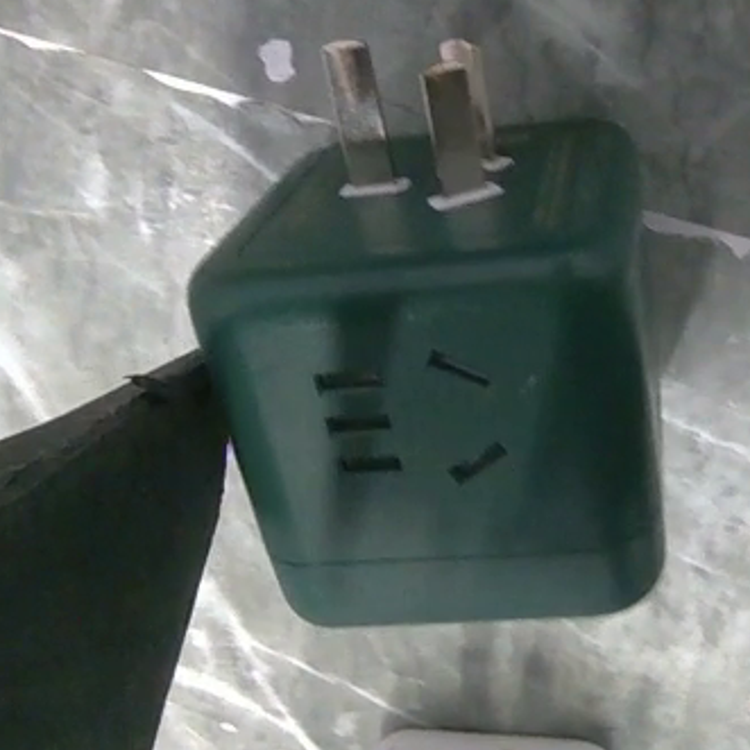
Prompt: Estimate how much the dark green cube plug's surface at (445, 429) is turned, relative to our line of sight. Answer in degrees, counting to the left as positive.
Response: 11

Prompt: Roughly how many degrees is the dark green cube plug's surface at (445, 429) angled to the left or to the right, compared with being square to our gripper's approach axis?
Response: Left by 3°.

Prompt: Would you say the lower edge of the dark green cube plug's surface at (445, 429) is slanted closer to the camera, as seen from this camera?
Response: No.

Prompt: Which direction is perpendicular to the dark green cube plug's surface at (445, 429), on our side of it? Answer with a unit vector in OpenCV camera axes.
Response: x=-0.22, y=0.50, z=-0.84

